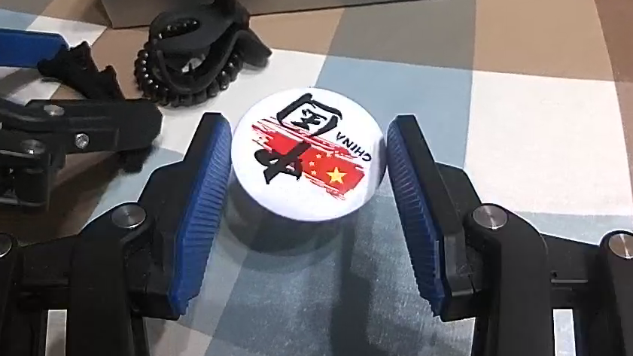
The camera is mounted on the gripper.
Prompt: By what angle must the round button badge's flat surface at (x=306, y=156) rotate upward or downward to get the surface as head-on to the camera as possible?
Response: turn it 26 degrees down

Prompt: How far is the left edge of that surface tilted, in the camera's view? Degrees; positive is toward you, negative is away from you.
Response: 3

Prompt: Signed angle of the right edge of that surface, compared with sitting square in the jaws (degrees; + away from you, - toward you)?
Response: 3

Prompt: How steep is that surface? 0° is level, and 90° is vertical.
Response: 13 degrees

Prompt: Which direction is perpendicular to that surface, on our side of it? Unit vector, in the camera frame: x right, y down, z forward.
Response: x=0.06, y=-0.39, z=-0.92

